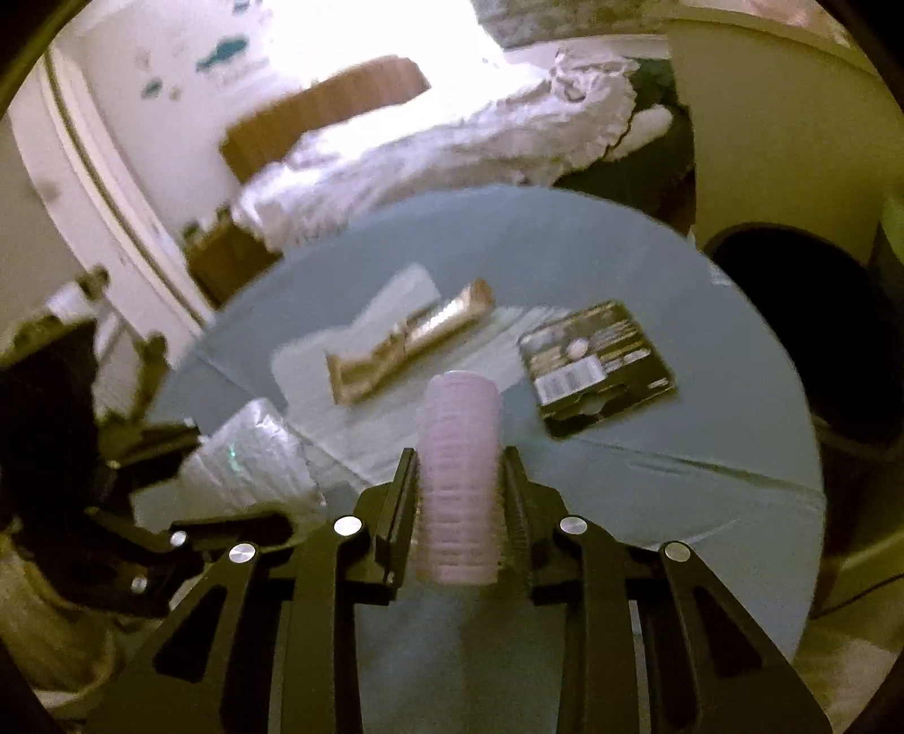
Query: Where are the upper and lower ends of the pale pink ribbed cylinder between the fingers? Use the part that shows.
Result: (x=463, y=370) and (x=457, y=585)
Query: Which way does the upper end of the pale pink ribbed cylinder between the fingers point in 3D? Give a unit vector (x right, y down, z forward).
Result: [0.03, -0.84, 0.54]
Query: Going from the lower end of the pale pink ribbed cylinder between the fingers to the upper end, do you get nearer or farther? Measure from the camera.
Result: Farther.
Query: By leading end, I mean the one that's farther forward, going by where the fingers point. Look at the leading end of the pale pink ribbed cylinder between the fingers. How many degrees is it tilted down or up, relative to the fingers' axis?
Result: 44° up.
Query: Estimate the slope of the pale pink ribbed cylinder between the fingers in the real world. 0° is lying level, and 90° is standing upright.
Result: 6°.
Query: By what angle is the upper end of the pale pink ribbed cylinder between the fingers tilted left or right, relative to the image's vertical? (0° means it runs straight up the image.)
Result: 1° right.
